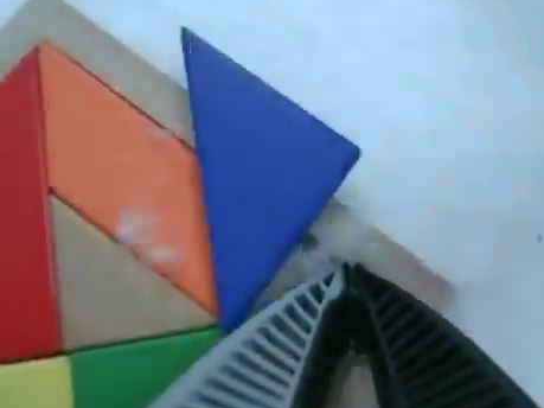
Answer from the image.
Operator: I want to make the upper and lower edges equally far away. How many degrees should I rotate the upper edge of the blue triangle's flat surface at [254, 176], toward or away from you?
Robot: Turn it 3° toward me.
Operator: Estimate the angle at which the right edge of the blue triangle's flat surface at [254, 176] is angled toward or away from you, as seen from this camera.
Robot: 13° toward.
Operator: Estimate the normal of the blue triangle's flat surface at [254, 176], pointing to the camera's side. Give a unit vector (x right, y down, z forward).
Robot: (-0.19, 0.00, -0.98)
